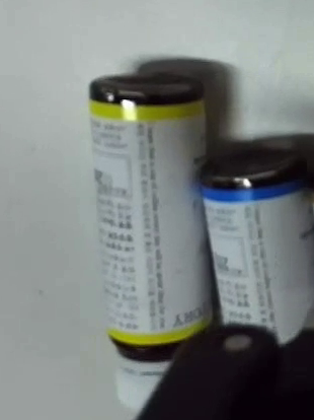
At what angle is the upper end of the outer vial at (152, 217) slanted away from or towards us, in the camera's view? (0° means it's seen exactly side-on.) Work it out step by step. Ends: upper (141, 74); lower (164, 361)
Axis, lower to upper (right, down, forward): x=-0.07, y=-0.96, z=-0.28
Result: Towards by 17°.
